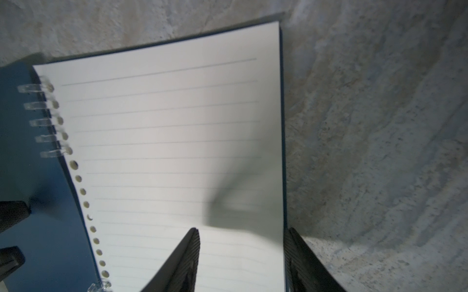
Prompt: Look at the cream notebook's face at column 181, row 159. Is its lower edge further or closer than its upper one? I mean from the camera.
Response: Further.

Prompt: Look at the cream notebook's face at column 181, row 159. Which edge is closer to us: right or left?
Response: The right edge.

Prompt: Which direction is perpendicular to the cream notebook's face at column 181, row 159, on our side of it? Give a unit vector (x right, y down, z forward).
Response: (-0.15, 0.27, -0.95)

